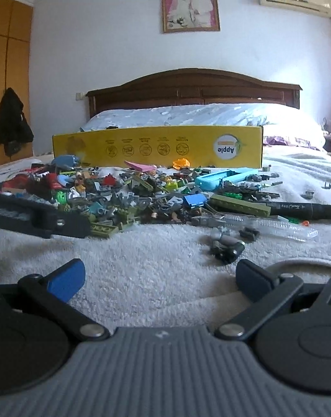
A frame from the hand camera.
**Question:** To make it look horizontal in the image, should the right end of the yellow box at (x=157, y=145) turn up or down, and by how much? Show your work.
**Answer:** Ends: right (x=262, y=148); left (x=53, y=151)
Result: turn it 1° down

